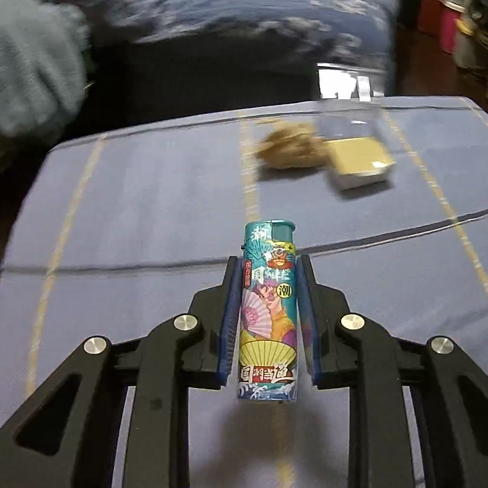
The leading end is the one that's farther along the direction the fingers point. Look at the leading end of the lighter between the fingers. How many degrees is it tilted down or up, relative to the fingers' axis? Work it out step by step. Ends: upper (270,219); lower (269,400)
Axis, lower to upper (right, down, forward): [0.05, -0.90, 0.43]
Fingers: [0.06, -0.44, 0.90]
Result: 38° up
